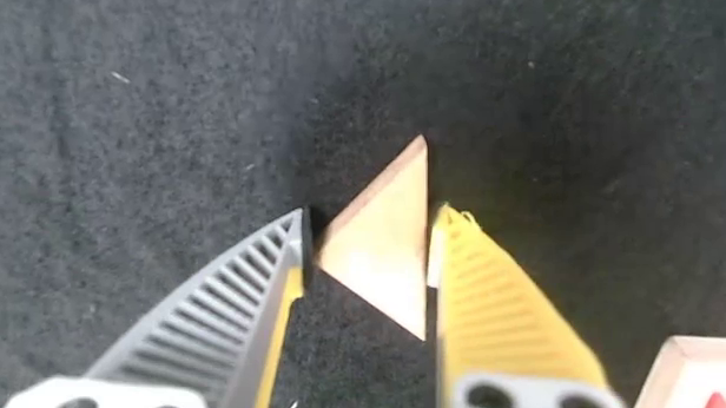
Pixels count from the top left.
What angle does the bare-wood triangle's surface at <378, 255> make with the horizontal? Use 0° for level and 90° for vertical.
5°

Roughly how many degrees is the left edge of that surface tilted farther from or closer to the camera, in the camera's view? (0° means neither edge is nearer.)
1° farther from the camera

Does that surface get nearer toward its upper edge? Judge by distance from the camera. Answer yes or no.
yes

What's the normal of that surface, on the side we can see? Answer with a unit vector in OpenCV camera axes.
[-0.04, 0.42, -0.91]

